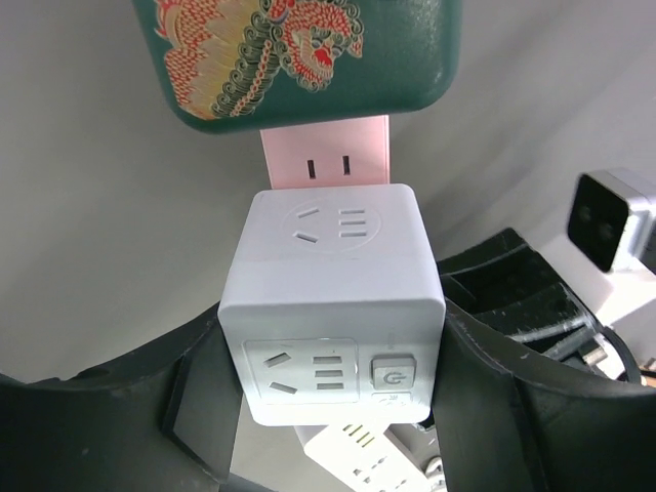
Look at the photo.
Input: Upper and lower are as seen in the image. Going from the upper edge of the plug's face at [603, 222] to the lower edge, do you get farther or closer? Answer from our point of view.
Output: farther
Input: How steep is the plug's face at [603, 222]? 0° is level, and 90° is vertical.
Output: 70 degrees
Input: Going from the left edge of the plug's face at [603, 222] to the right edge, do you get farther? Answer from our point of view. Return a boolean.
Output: false
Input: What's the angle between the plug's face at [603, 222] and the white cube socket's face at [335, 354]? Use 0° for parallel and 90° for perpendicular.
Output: 87 degrees
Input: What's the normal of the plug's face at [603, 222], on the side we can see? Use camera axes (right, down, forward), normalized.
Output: (-0.99, 0.11, 0.03)
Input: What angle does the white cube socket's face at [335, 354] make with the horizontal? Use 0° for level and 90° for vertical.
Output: 24 degrees
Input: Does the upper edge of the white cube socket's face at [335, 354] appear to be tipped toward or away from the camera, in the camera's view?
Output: toward the camera
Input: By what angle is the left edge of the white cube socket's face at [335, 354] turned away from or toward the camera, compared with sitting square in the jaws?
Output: 1 degree toward the camera
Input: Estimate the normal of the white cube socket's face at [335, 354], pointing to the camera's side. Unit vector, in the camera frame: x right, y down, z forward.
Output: (-0.01, 0.56, -0.83)
